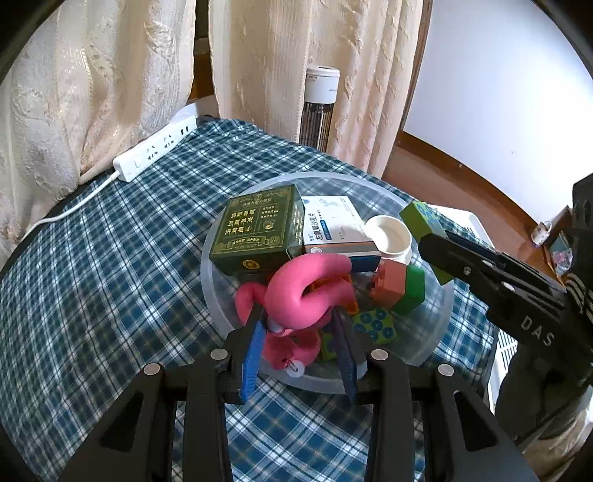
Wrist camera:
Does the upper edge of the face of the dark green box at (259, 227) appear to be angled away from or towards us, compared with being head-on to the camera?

Away.

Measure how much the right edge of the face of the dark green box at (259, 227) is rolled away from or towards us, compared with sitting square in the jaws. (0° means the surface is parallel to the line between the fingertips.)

18° towards.

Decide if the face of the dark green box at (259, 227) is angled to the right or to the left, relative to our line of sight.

Left.

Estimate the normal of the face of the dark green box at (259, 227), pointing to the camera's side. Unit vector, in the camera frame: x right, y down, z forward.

(-0.29, -0.57, -0.77)

